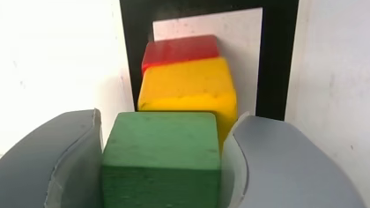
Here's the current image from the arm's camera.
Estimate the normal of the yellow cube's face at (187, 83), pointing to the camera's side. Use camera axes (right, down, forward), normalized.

(-0.07, -0.88, -0.46)

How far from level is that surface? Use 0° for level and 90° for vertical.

89 degrees.

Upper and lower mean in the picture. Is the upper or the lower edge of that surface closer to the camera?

Lower.

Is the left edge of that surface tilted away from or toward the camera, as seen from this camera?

Away.

